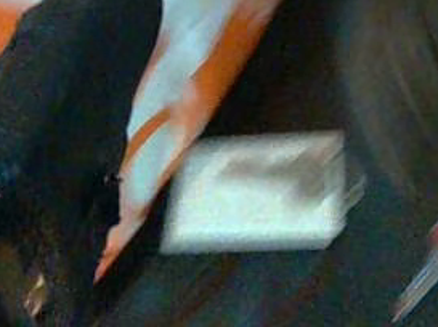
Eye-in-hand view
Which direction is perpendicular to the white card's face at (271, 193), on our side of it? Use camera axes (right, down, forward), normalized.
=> (-0.23, -0.48, -0.85)
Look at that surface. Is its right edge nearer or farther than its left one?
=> nearer
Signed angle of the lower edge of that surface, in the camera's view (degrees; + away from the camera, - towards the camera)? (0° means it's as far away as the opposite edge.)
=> -27
